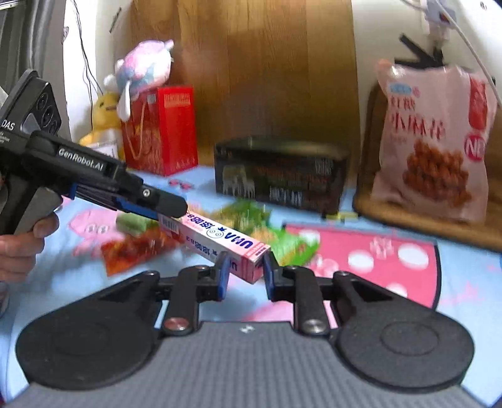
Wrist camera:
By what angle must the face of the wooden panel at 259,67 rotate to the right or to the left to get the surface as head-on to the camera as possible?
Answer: turn it to the right by 28 degrees
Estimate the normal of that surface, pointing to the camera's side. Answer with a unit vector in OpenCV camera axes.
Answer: (-0.51, 0.42, -0.76)
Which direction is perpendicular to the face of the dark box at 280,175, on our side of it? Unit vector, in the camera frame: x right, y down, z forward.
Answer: (-0.47, 0.33, -0.82)
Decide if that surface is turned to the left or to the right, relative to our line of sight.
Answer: to the left
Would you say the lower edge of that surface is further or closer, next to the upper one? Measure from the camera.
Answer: further
